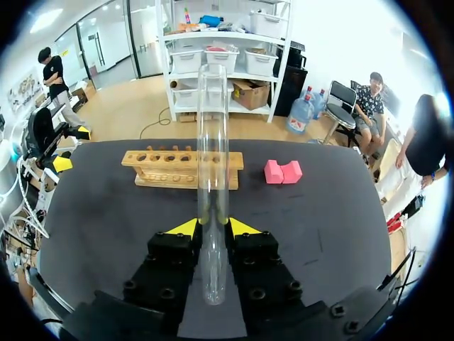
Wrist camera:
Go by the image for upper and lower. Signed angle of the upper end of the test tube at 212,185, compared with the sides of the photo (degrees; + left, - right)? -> 0
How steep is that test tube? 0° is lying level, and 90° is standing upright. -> 33°
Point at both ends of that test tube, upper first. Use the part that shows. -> 213,64 and 214,304
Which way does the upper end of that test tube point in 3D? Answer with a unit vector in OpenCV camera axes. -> [0.00, -1.00, 0.02]
